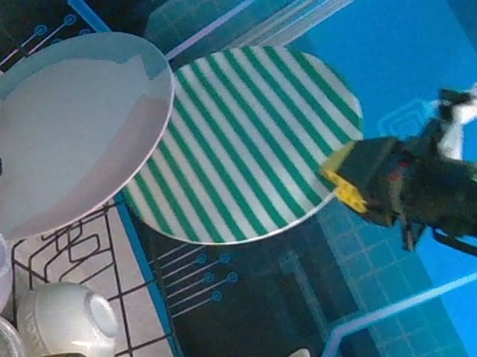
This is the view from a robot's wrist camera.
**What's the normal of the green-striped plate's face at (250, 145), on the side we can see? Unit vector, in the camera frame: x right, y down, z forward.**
(-0.11, -0.60, -0.79)

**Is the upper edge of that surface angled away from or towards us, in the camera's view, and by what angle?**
away by 41°

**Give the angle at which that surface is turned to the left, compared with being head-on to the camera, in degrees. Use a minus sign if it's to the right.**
7

